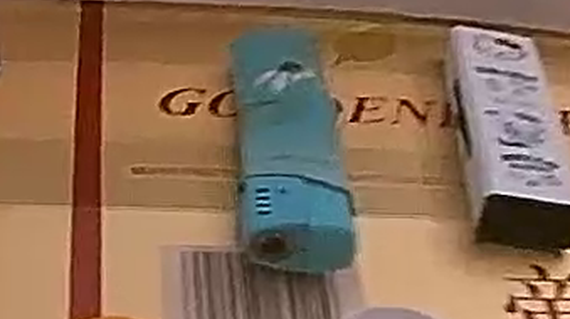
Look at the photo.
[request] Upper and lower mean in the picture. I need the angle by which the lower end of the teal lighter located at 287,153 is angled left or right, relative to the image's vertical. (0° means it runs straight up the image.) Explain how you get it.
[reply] Ends: lower 304,281; upper 269,26
Result: Right by 8 degrees.
